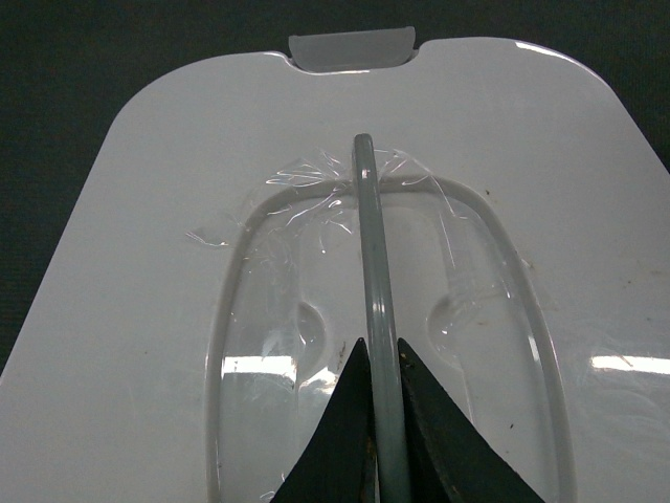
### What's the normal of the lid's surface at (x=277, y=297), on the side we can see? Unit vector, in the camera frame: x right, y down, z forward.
(-0.11, -0.53, -0.84)

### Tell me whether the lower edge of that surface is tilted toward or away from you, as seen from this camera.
Toward

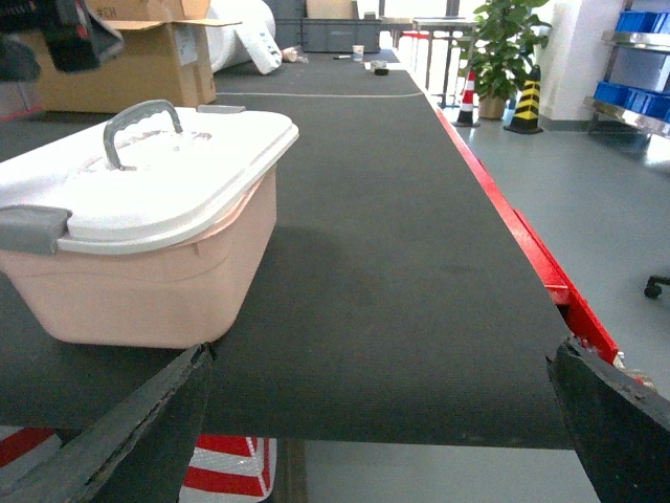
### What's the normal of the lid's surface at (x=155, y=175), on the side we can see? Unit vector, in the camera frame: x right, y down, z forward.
(-0.01, -0.86, -0.52)

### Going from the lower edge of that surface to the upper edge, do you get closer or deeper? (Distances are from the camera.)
Deeper

